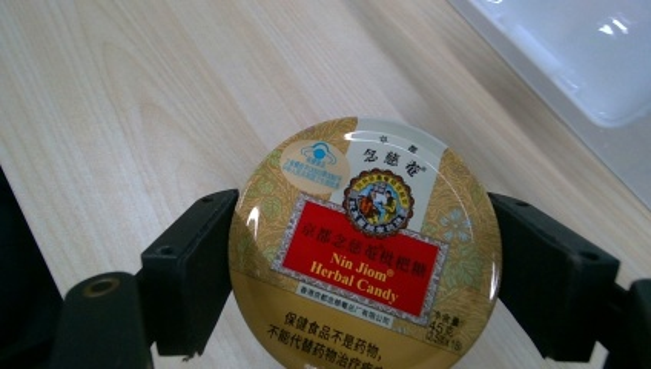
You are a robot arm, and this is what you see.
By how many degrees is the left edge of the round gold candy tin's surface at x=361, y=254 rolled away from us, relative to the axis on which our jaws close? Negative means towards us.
1

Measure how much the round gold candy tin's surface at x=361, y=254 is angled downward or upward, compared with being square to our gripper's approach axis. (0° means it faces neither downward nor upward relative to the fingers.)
Up by 30°.

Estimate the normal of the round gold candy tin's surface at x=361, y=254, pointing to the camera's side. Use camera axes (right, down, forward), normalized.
(-0.01, -0.21, -0.98)

